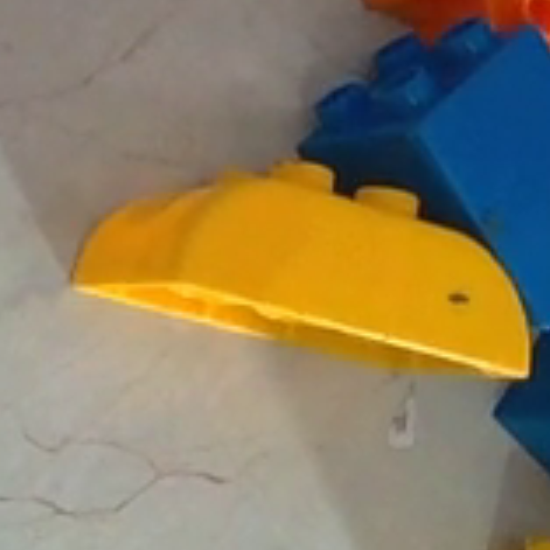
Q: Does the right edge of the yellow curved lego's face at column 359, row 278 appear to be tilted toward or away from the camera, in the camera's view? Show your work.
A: Normal (right, down, forward): x=0.56, y=-0.04, z=-0.83
Result: Away
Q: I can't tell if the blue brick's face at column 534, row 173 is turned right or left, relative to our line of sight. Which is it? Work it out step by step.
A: Normal (right, down, forward): x=0.55, y=-0.04, z=-0.83
Result: Right
